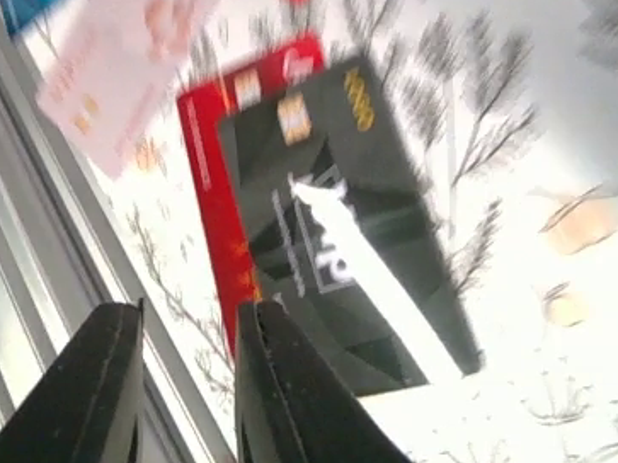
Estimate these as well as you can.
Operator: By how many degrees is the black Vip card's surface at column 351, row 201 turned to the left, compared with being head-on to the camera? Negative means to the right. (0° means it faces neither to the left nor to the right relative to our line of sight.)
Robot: 25
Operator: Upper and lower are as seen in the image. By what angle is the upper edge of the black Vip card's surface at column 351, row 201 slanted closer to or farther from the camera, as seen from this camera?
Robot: 0°
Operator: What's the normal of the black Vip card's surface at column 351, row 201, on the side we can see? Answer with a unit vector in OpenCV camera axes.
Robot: [-0.48, 0.04, -0.88]
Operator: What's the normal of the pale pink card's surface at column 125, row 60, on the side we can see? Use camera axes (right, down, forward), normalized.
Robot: [-0.48, 0.04, -0.88]
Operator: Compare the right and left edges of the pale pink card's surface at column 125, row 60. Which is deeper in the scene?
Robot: The left edge
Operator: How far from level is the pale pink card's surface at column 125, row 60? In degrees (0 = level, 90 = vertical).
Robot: 1°
